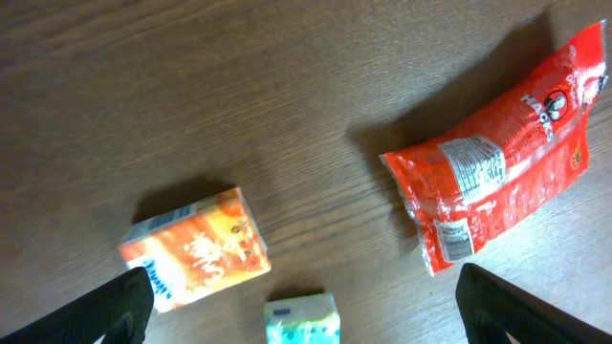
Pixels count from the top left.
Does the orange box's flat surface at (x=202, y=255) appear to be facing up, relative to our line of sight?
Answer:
no
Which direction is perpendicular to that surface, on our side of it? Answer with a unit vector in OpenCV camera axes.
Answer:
(0.18, 0.27, -0.95)
